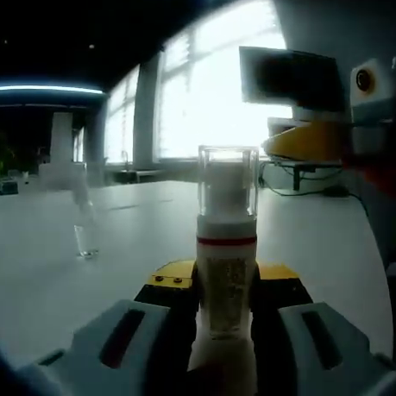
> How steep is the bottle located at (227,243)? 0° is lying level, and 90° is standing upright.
84°
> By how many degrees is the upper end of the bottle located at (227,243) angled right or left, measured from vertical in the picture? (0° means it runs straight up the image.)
0°
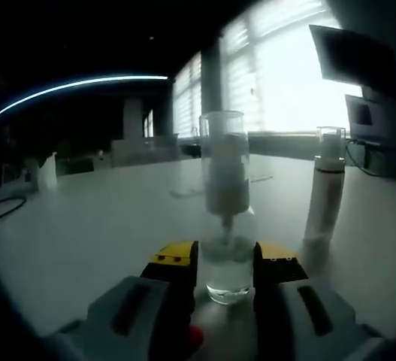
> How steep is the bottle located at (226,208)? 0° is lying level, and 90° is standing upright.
85°
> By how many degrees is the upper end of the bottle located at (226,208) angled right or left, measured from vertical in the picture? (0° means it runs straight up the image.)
2° left
